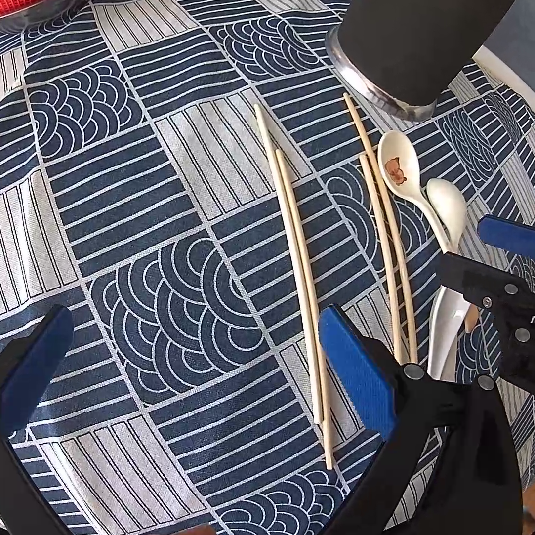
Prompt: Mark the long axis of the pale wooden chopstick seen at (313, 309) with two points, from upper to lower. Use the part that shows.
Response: (277, 148) and (328, 469)

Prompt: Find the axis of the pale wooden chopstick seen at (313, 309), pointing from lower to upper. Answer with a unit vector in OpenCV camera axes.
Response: x=-0.19, y=-0.98, z=0.11

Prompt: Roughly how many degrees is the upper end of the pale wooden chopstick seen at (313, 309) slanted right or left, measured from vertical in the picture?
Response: 9 deg left

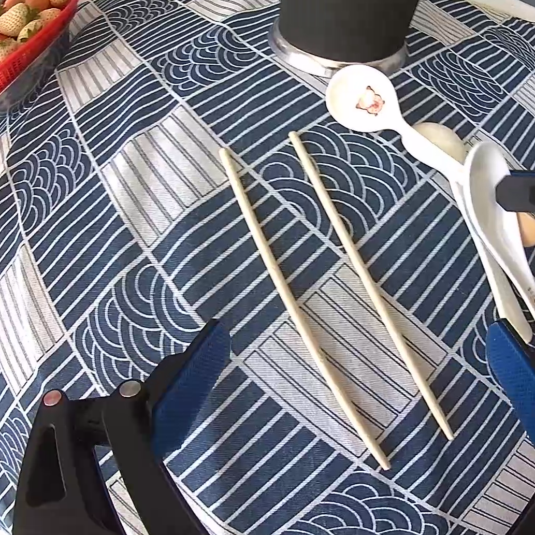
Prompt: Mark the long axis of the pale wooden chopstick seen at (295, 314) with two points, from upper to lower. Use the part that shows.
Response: (222, 148) and (387, 469)

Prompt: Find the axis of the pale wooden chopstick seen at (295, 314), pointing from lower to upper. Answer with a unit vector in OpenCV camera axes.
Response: x=-0.41, y=-0.87, z=0.28

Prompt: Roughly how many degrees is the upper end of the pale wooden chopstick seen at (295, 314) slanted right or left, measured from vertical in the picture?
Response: 27 deg left

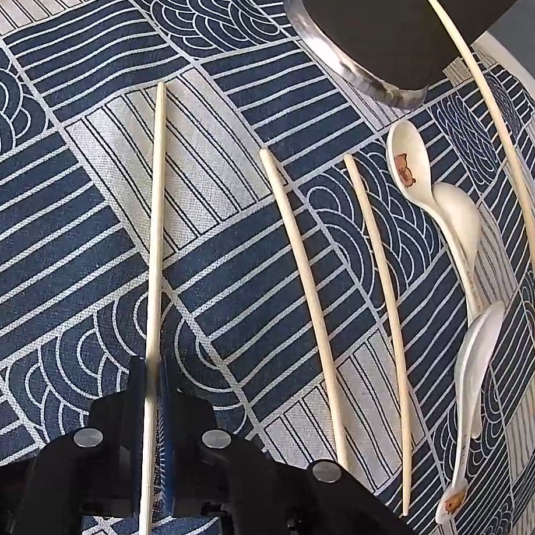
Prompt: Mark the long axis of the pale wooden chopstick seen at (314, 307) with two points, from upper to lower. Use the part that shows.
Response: (262, 148) and (343, 470)

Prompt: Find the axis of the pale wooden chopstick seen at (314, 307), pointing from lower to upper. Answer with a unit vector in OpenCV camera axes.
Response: x=-0.28, y=-0.96, z=0.07

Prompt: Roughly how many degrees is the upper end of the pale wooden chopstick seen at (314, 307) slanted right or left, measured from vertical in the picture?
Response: 14 deg left

